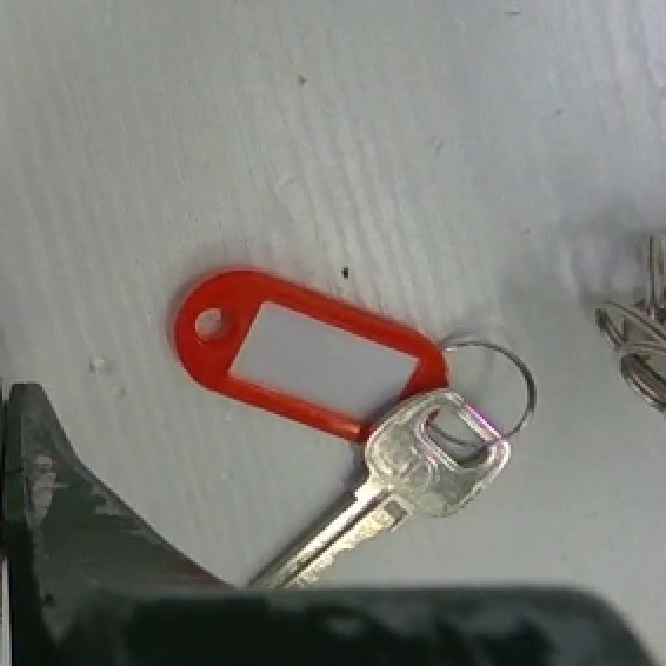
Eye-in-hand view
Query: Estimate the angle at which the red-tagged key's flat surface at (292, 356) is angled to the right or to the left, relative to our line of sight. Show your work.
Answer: Normal (right, down, forward): [0.33, 0.31, -0.89]
Result: 18 deg to the right
